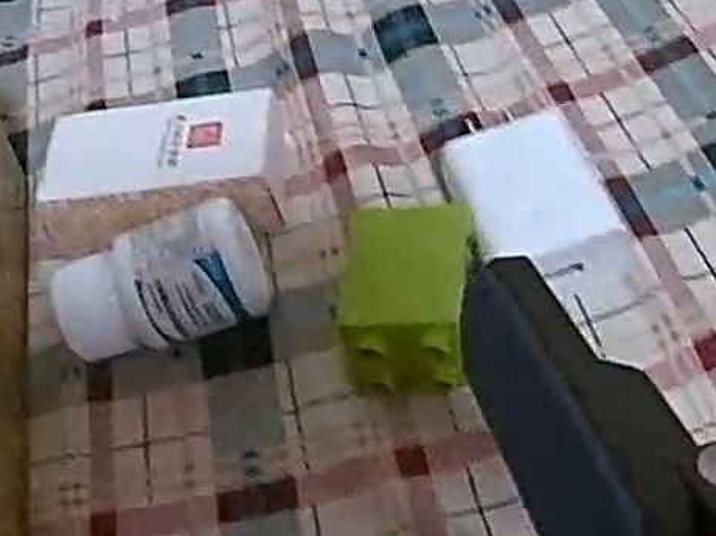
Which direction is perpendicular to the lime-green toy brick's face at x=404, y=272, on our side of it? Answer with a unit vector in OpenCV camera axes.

(-0.17, -0.59, -0.79)

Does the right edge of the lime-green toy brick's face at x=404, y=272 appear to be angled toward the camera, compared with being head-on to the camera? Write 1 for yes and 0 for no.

1

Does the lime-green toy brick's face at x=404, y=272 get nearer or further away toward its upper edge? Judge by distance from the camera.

further away

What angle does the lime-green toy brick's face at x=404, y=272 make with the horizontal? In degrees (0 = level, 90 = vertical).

3 degrees

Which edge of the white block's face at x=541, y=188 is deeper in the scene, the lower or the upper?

the upper edge

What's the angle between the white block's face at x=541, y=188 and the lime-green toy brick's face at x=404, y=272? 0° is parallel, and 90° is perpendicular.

2 degrees

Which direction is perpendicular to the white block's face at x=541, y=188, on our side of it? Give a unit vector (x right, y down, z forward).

(-0.18, -0.62, -0.76)

